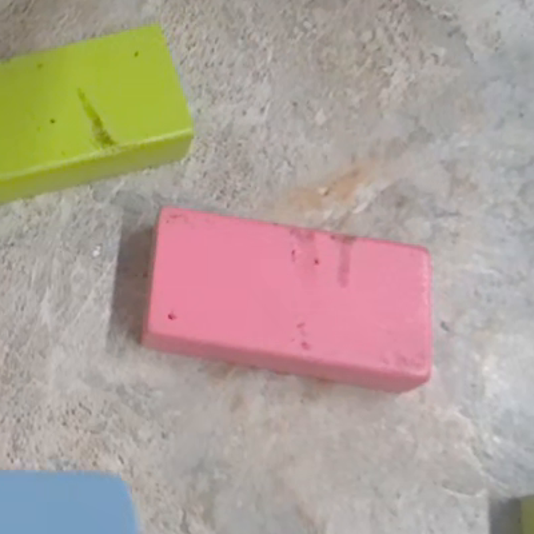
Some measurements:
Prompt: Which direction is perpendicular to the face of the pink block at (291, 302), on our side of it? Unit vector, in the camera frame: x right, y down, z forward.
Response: x=0.23, y=-0.27, z=-0.94

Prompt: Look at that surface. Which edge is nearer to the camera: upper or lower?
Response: lower

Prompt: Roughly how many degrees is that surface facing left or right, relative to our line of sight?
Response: 15° right

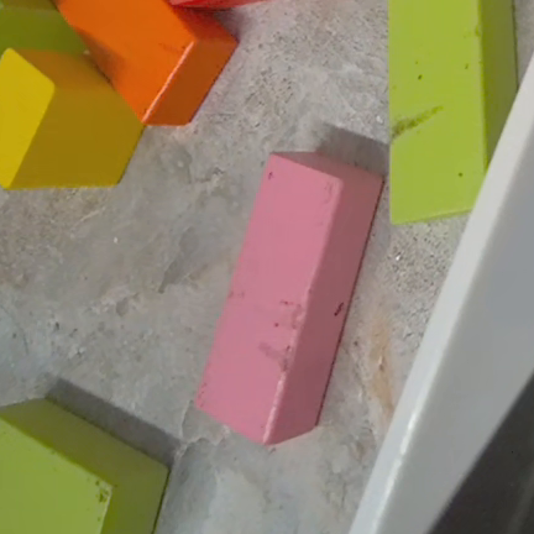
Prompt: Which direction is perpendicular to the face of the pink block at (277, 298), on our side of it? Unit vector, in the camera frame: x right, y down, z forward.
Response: x=-0.75, y=0.05, z=-0.66

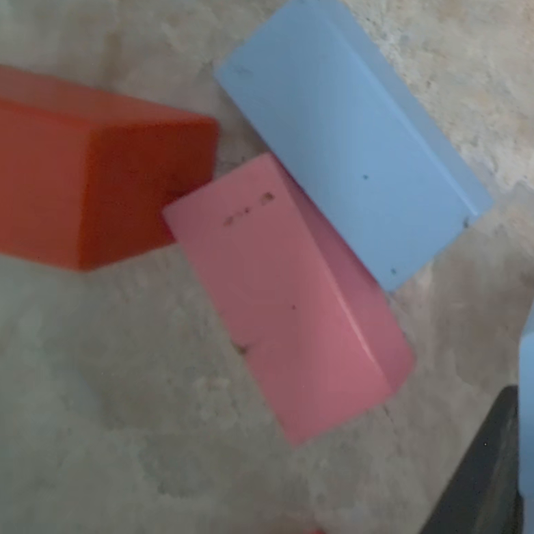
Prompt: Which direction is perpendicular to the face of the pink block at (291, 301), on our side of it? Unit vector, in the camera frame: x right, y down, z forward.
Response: x=-0.55, y=0.30, z=-0.78

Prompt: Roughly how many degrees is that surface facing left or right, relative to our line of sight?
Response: 34° left

